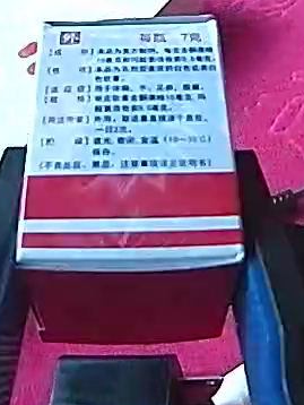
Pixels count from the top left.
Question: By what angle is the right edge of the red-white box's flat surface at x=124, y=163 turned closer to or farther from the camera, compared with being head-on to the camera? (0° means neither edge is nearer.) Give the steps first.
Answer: Normal (right, down, forward): x=-0.04, y=-0.44, z=-0.90
Result: 4° closer

